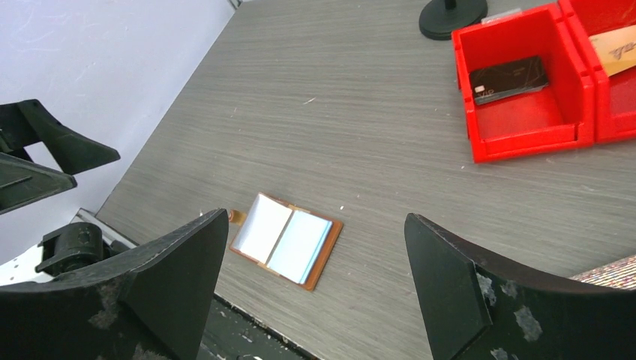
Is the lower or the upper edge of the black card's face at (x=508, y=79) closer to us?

lower

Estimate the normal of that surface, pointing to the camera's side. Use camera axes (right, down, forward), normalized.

x=-0.43, y=-0.43, z=-0.79

